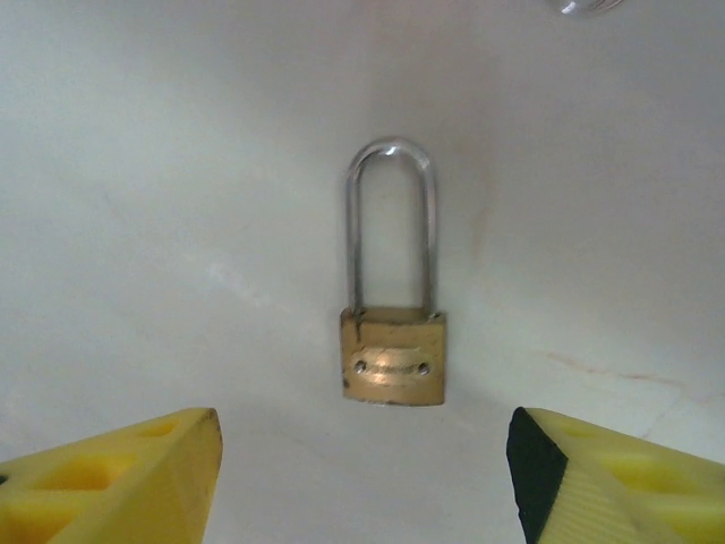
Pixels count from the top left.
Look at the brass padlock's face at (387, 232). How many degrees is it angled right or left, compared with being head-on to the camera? Left by 9 degrees.
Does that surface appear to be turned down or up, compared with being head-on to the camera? Down.
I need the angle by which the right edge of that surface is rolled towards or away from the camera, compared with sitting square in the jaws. Towards by 12 degrees.
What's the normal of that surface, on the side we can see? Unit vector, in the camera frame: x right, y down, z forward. x=-0.21, y=0.24, z=-0.95
